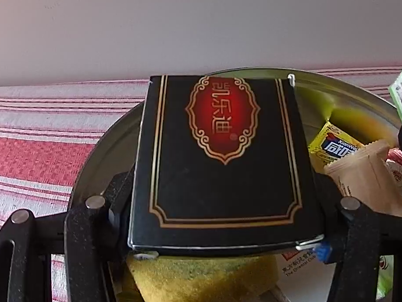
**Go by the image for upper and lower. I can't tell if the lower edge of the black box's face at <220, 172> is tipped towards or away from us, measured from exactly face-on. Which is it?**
towards us

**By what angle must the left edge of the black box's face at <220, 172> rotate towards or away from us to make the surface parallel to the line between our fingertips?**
turn it away from us by 2 degrees

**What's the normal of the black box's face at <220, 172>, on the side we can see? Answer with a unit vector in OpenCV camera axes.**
(0.00, -0.41, -0.91)

